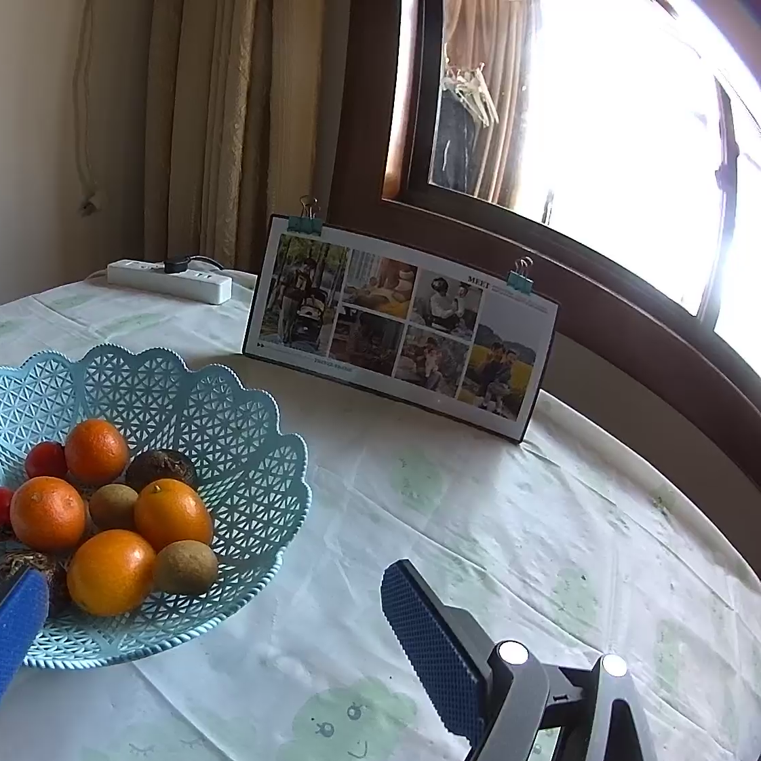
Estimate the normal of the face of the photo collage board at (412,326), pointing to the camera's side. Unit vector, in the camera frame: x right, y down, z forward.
(0.02, 0.13, -0.99)
